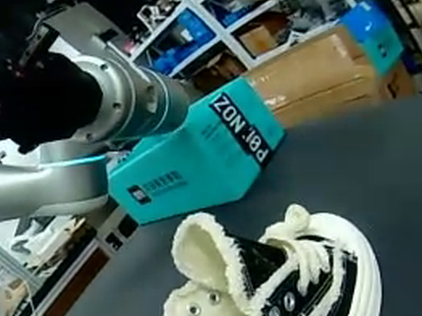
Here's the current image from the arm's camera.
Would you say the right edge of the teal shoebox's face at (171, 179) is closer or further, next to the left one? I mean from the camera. Closer
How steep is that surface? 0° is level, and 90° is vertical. 90 degrees
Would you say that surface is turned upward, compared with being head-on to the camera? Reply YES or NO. NO
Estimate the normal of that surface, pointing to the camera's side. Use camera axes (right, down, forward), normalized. [-0.47, 0.58, -0.67]
